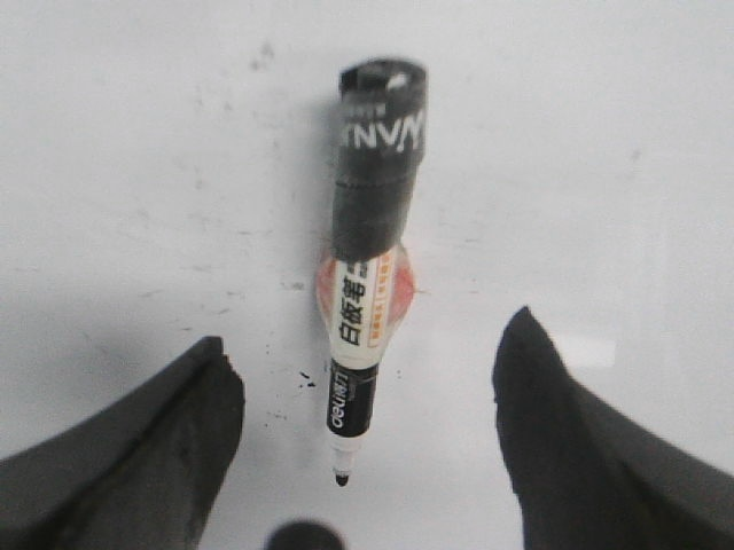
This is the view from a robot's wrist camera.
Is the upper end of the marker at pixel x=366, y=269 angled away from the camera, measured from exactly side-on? no
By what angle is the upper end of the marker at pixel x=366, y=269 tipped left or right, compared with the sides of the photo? right by 6 deg
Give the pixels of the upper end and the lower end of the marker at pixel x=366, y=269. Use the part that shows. x=389, y=59 and x=342, y=485
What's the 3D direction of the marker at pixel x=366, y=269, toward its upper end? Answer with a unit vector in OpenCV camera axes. x=0.10, y=-0.86, z=-0.50
